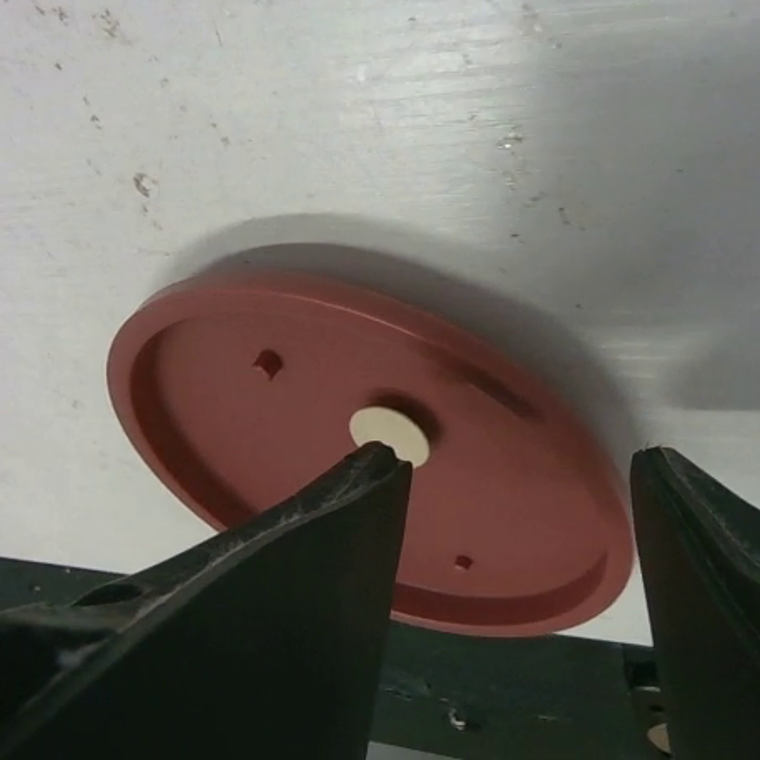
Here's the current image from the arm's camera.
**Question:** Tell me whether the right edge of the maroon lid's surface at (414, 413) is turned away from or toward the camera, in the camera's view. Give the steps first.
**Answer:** Normal (right, down, forward): (-0.39, 0.70, -0.60)
Result: toward

